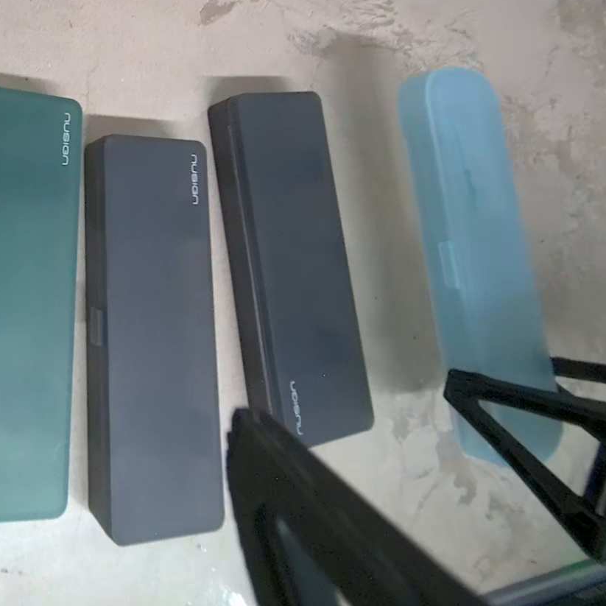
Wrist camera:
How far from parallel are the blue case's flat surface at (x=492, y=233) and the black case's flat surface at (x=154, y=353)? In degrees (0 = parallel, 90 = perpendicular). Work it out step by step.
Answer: Normal (right, down, forward): x=0.69, y=0.04, z=-0.73
Other normal: x=0.73, y=0.06, z=-0.68
Result: 4 degrees
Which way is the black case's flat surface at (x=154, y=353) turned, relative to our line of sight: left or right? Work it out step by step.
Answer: Normal (right, down, forward): x=0.73, y=0.06, z=-0.68
Result: Right
